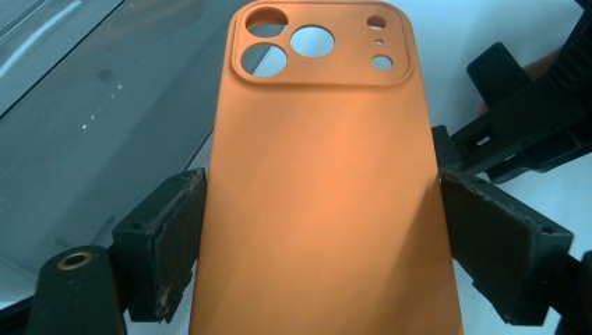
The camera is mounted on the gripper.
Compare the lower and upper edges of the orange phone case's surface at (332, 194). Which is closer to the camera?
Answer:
The lower edge
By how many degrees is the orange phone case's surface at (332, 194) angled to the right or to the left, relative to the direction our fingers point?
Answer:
0°
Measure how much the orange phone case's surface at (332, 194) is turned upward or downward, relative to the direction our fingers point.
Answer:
37° upward
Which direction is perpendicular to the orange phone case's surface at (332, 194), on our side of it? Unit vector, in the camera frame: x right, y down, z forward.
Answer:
x=0.00, y=-0.33, z=-0.94
